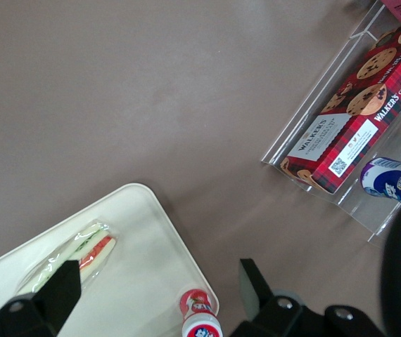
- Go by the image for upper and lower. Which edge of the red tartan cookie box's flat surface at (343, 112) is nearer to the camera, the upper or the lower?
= lower
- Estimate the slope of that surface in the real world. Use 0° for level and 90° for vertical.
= 90°
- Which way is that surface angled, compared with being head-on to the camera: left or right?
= left
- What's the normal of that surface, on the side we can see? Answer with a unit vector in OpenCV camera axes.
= (-0.77, -0.60, -0.19)
